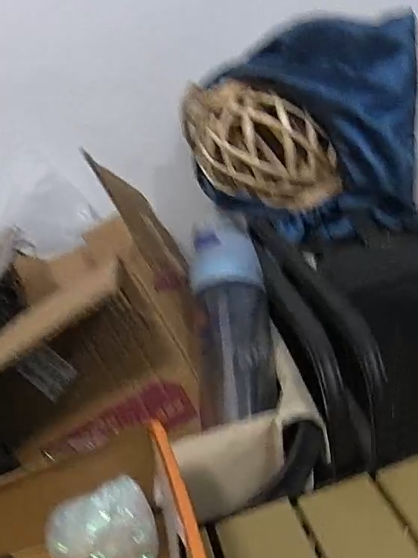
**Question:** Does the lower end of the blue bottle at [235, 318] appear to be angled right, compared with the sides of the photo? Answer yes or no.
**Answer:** Yes

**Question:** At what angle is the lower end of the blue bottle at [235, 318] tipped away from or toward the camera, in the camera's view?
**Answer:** Toward by 26°

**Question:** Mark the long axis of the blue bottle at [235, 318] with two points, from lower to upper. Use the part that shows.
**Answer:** [249, 421] and [216, 216]

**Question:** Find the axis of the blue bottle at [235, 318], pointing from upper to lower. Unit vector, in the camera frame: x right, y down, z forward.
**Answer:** x=0.12, y=0.87, z=-0.49

